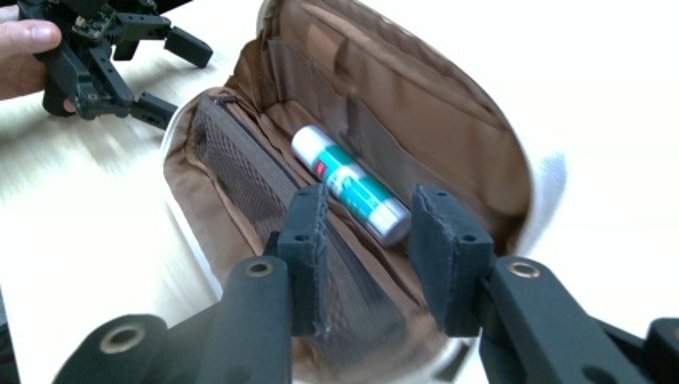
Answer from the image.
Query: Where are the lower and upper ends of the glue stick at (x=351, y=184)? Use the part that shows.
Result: (x=403, y=236) and (x=298, y=131)
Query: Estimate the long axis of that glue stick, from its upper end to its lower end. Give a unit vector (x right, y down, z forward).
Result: x=0.56, y=0.59, z=-0.58
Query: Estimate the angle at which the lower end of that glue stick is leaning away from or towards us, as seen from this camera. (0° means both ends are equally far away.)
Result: Towards us by 37°
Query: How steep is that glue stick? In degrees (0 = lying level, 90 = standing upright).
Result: 3°
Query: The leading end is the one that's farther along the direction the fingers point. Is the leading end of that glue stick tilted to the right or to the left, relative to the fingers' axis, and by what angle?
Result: To the left by 37°
